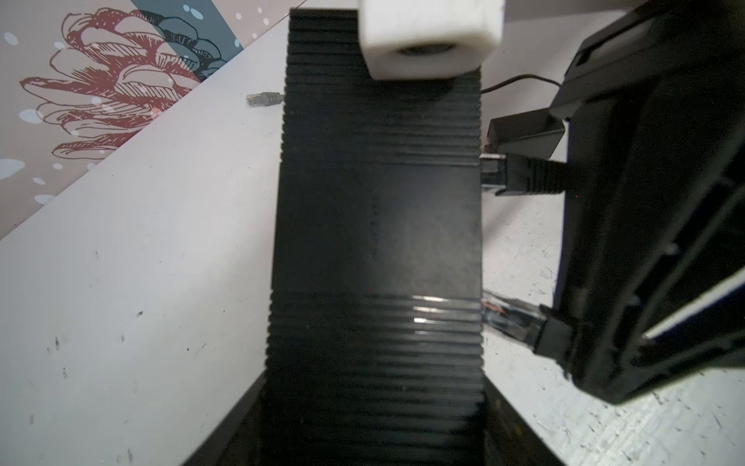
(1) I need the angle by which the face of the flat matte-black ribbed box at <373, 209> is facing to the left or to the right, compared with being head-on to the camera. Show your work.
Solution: Normal (right, down, forward): x=0.00, y=-0.02, z=-1.00
Result: 0 degrees
